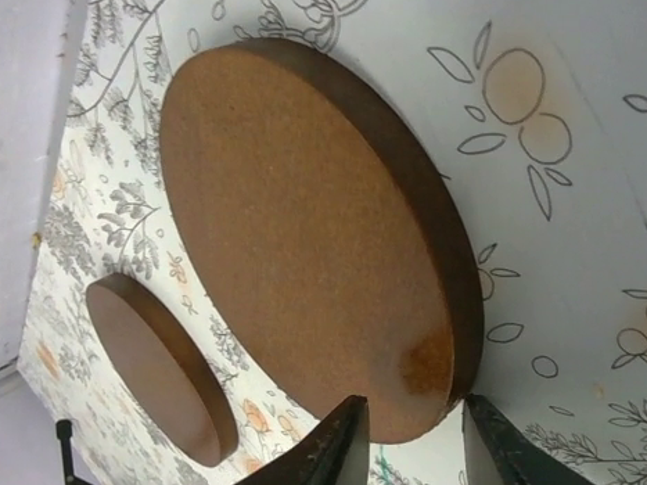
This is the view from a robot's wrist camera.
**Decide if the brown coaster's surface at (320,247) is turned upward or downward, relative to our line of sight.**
downward

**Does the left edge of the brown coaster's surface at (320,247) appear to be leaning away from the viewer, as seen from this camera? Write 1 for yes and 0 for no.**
1

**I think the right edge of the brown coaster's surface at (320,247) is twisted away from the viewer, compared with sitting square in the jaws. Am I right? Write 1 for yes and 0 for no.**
0

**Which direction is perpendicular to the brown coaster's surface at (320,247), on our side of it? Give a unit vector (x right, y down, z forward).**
[-0.74, 0.41, -0.54]

